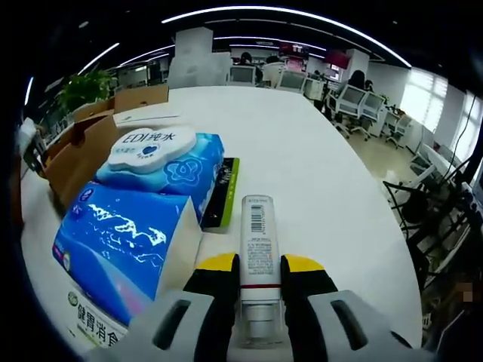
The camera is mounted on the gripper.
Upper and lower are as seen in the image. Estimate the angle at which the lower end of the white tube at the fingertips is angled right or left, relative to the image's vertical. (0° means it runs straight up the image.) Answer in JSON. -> {"direction": "right", "degrees": 1}
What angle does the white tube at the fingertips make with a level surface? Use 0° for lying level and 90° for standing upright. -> 8°
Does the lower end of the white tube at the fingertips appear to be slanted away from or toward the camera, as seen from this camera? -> Toward
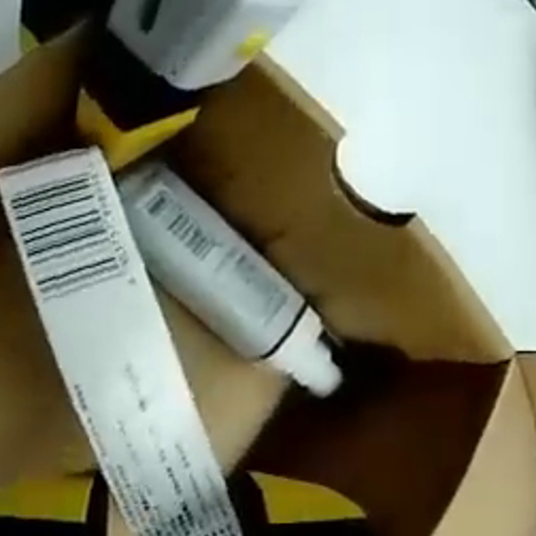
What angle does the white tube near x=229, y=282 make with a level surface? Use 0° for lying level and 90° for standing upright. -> 2°
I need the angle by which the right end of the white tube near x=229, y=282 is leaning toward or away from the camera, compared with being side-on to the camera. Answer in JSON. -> {"direction": "away", "degrees": 15}
